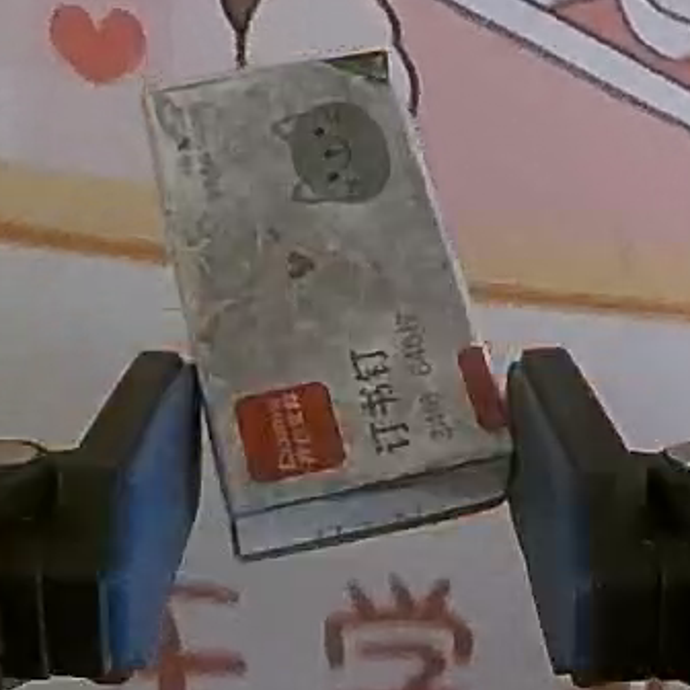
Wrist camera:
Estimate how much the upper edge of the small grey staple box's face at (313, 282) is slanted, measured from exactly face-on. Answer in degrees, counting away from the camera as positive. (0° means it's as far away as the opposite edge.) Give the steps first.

Normal (right, down, forward): x=0.01, y=-0.50, z=-0.86
Result: 33

